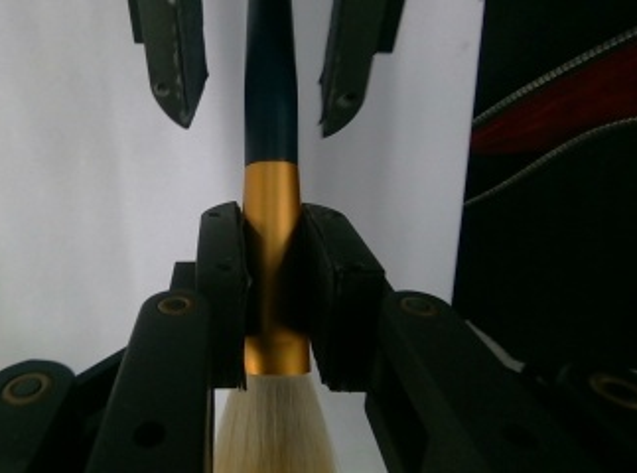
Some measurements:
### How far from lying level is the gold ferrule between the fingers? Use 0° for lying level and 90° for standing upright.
24°.

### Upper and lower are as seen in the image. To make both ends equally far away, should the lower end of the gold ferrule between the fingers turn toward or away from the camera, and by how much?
Turn it away from the camera by 1°.

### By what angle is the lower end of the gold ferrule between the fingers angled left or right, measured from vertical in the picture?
Right by 1°.

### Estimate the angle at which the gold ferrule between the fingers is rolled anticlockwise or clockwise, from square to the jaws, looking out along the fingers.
Anticlockwise by 1°.

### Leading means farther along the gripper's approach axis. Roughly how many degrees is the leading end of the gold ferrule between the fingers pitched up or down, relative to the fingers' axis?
Up by 67°.

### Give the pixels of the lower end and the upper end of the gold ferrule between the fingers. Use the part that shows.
(274, 373) and (269, 161)

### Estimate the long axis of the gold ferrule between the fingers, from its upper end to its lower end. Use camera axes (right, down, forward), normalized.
[0.03, 1.00, -0.08]

